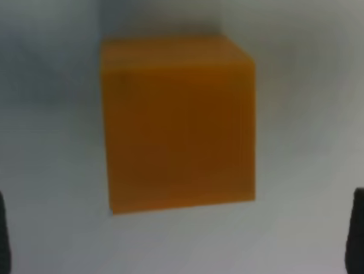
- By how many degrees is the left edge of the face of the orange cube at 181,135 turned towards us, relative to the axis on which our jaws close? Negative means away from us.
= 5
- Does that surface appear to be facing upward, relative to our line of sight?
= Nope
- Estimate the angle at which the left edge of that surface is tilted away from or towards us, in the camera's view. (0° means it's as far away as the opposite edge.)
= 7 degrees towards
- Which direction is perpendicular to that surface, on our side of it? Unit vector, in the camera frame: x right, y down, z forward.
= (0.12, 0.32, -0.94)
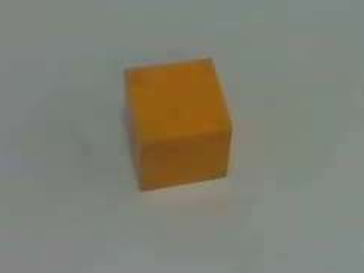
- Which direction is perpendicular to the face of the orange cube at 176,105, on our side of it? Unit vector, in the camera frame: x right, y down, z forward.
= (0.00, -0.57, -0.82)
